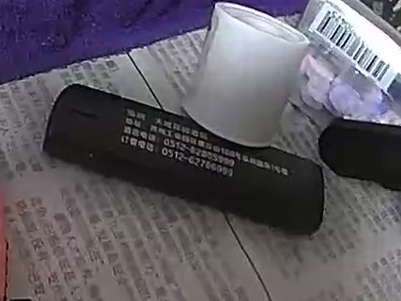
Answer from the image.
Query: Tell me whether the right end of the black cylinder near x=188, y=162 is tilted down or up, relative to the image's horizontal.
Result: Down
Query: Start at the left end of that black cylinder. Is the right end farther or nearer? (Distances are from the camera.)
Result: Farther
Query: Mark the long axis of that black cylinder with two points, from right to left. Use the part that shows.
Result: x=325, y=212 and x=49, y=116
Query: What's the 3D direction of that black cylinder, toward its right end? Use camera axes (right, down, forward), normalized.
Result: x=0.92, y=0.31, z=0.22
